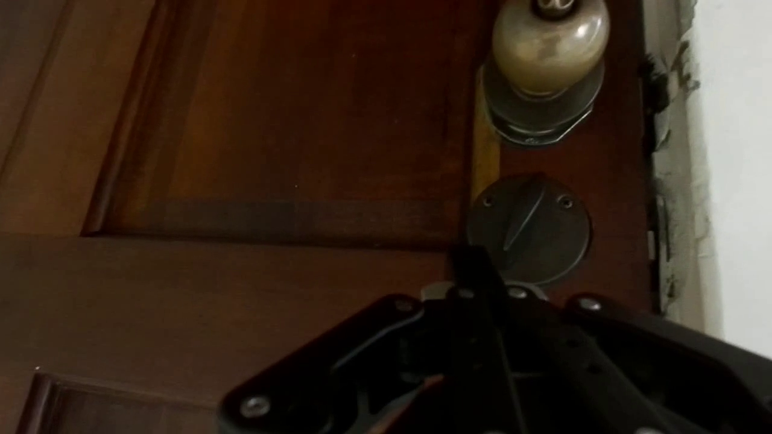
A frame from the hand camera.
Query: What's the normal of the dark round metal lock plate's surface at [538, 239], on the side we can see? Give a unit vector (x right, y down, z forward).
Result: [-0.23, -0.31, -0.92]
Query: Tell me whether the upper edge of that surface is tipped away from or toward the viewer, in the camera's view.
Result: away
